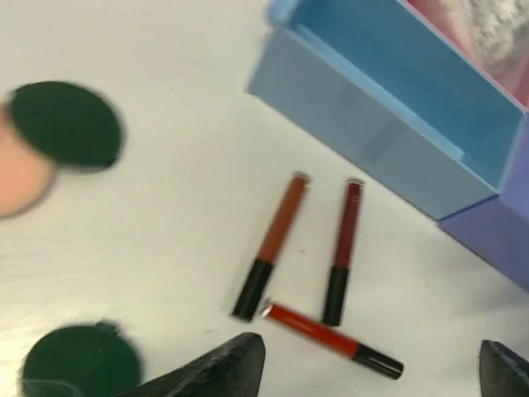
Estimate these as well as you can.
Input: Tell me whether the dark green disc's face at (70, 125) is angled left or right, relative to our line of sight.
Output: right
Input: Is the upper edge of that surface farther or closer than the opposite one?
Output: farther
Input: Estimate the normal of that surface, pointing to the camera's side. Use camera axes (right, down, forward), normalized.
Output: x=0.41, y=-0.37, z=-0.83
